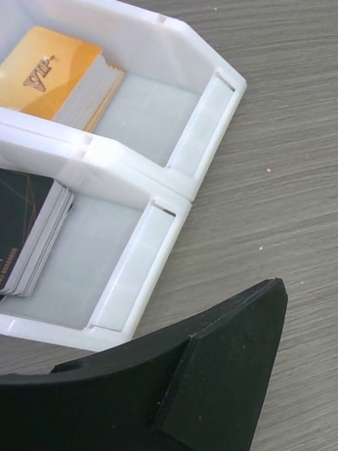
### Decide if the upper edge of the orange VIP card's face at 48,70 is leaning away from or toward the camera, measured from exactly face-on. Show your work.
Normal (right, down, forward): [-0.26, -0.27, -0.93]
Result: Away

